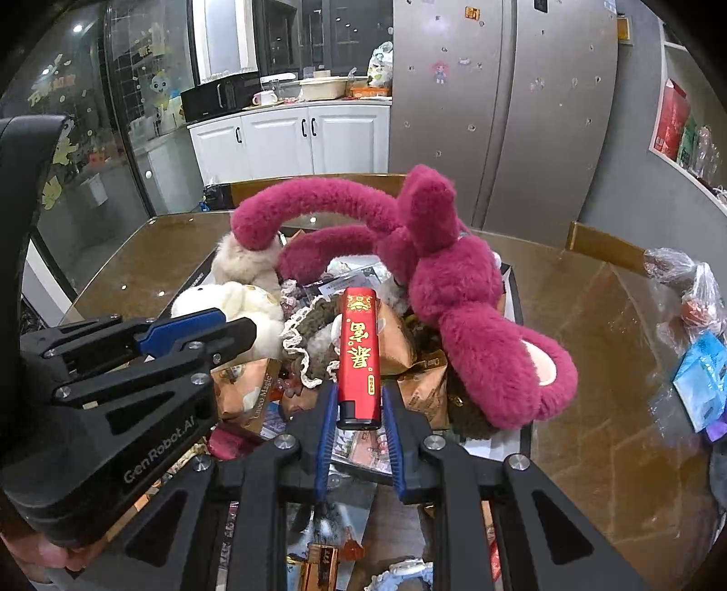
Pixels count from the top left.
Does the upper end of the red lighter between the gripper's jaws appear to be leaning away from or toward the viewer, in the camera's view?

away

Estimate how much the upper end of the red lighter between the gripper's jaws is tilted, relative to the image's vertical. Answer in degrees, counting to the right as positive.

0

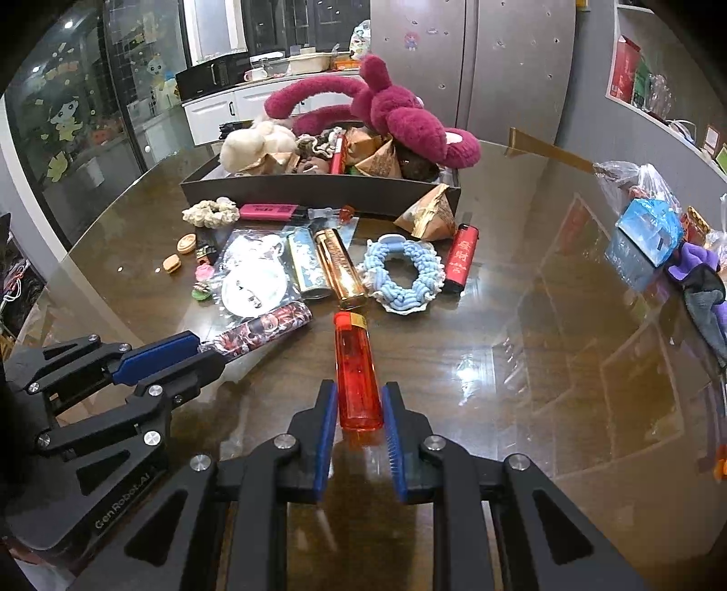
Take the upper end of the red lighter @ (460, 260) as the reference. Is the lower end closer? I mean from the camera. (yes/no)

yes

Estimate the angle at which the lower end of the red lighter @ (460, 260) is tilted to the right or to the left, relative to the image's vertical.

left by 15 degrees

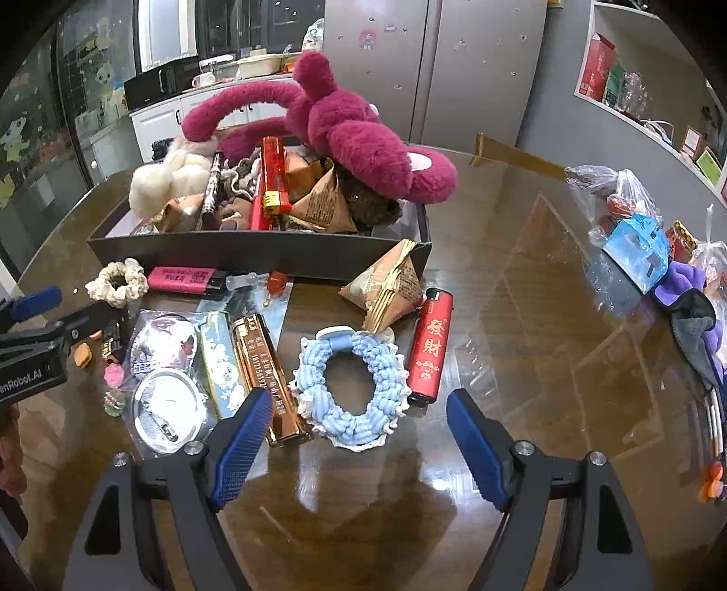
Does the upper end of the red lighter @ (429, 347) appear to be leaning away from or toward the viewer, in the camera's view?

away

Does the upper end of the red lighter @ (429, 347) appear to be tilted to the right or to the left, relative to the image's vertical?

right

